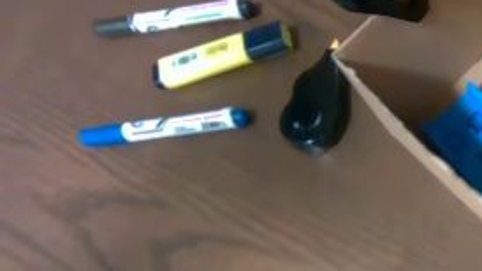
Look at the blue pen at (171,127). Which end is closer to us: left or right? the right end
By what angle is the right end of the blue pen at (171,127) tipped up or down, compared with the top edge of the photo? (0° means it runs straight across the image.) 8 deg up
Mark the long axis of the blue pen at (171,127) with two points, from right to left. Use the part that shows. (253,116) and (79,139)
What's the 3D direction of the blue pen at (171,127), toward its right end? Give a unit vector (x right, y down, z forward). x=0.84, y=-0.18, z=-0.52
